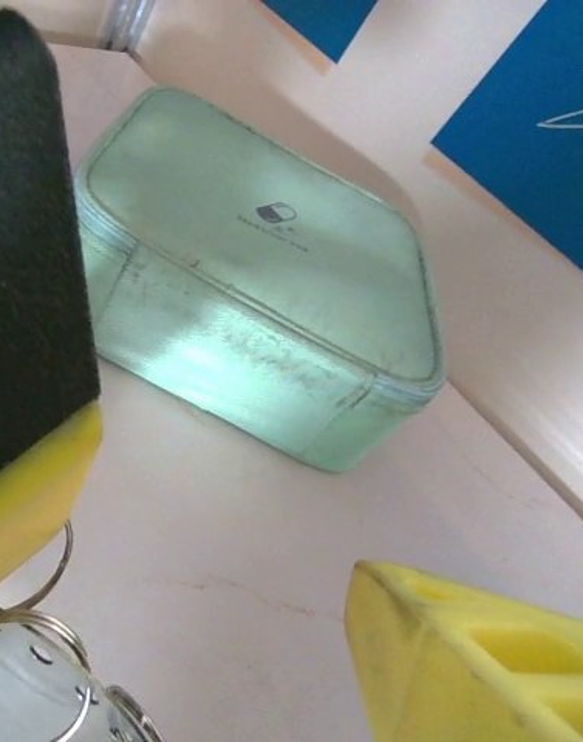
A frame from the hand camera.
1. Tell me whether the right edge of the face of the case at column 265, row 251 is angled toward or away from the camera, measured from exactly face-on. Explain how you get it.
Normal (right, down, forward): x=0.55, y=-0.60, z=-0.58
Result: Away.
